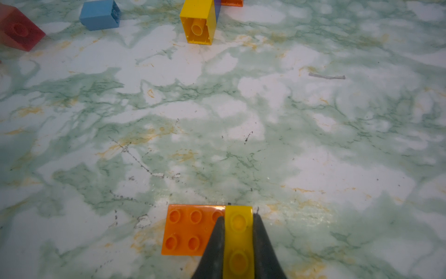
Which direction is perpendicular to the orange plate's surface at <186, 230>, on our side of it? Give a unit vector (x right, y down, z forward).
x=-0.07, y=-0.35, z=-0.94
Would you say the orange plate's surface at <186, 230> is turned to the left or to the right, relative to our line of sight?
to the left
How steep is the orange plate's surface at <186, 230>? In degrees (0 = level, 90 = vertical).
2 degrees
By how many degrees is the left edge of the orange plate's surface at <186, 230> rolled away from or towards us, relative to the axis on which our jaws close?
away from us by 1 degree
